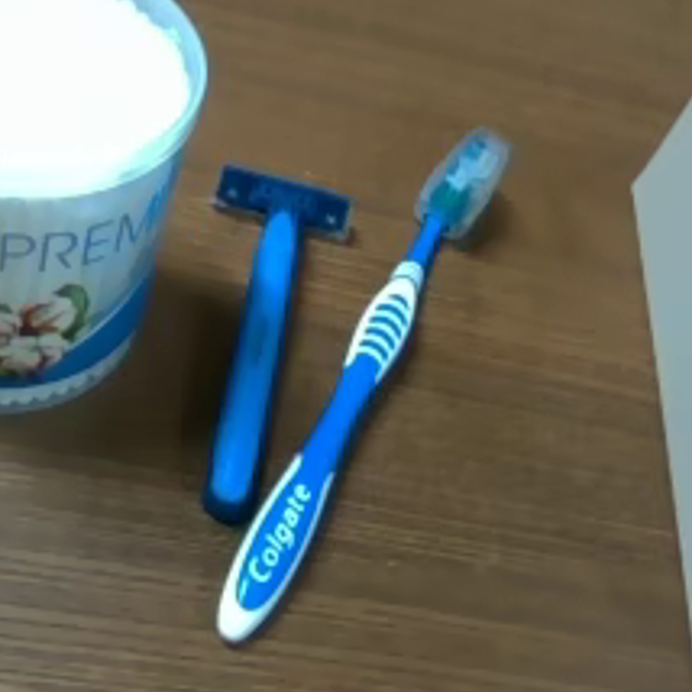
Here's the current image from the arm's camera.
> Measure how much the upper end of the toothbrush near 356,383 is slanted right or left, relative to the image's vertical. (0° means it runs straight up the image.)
27 degrees right
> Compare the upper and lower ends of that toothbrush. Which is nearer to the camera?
lower
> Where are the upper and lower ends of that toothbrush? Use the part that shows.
485,130 and 225,640
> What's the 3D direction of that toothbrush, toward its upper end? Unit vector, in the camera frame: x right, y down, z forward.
[0.35, -0.66, 0.66]
